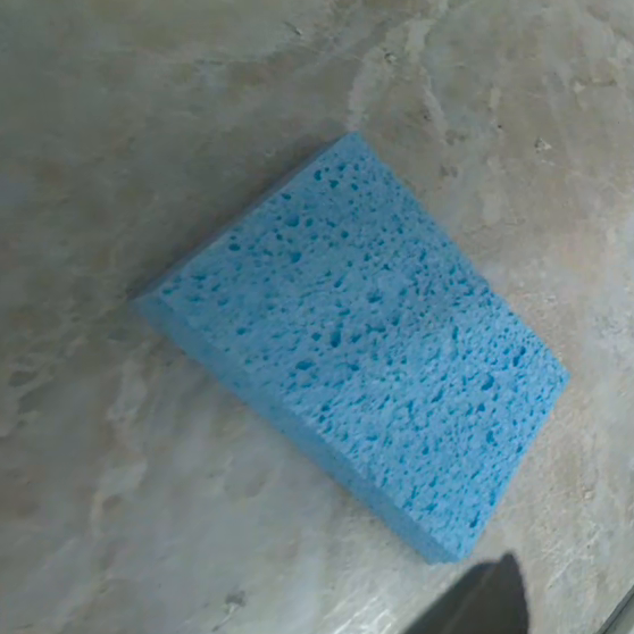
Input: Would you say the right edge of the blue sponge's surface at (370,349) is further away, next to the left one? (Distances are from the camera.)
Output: Yes.
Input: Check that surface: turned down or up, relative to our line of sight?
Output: Up.
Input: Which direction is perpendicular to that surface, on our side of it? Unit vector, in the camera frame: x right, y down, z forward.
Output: [0.48, -0.18, -0.86]
